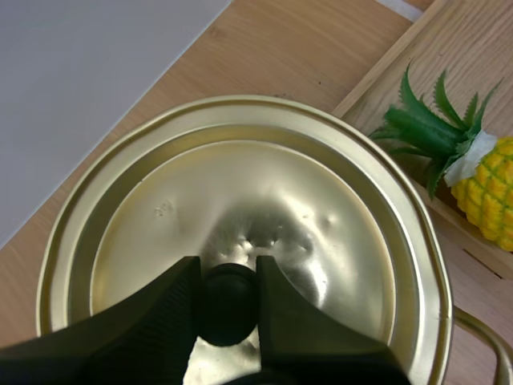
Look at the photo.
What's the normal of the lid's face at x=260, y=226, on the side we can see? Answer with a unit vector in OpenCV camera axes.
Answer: [-0.10, -0.06, -0.99]
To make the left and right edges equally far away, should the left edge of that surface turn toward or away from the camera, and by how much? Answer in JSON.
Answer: {"turn": "toward", "degrees": 5}
